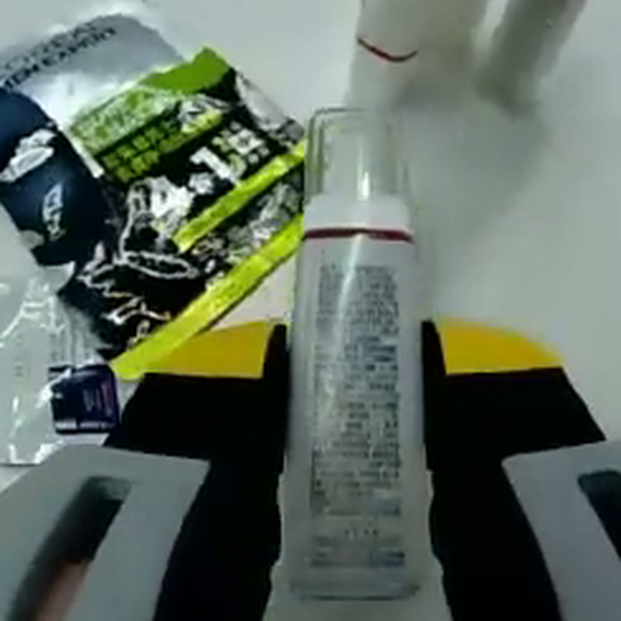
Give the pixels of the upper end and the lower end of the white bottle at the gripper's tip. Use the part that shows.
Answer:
(358, 110) and (349, 598)
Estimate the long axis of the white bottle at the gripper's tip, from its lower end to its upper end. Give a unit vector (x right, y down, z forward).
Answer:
[0.06, -0.94, 0.33]
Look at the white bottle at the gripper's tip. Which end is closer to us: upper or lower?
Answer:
lower
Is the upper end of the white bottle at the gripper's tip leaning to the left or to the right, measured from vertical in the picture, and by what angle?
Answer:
right by 1°
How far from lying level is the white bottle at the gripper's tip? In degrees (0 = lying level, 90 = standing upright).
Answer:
1°
